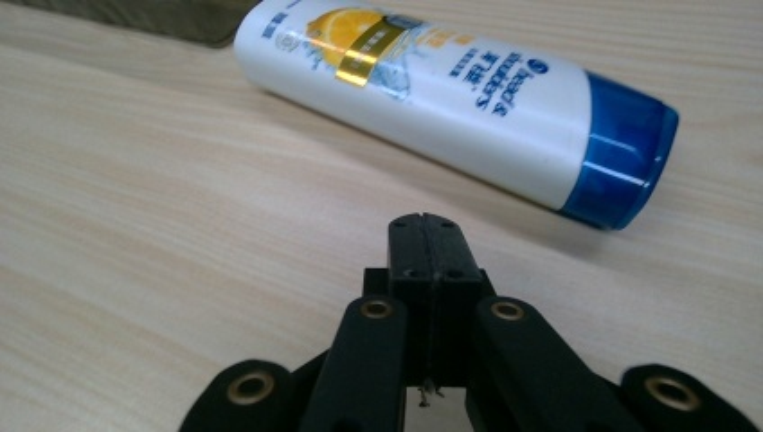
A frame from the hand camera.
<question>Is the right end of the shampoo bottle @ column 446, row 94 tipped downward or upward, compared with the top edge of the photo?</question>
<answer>Downward.</answer>
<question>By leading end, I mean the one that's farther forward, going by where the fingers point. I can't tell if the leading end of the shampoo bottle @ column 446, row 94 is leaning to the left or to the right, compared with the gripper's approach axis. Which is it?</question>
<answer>To the left.</answer>
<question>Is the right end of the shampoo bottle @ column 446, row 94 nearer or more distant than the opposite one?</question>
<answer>Nearer.</answer>
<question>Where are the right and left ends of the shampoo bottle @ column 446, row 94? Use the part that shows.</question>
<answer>column 664, row 172 and column 238, row 21</answer>
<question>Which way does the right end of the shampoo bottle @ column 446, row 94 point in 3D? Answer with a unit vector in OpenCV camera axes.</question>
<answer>x=0.84, y=0.42, z=-0.33</answer>
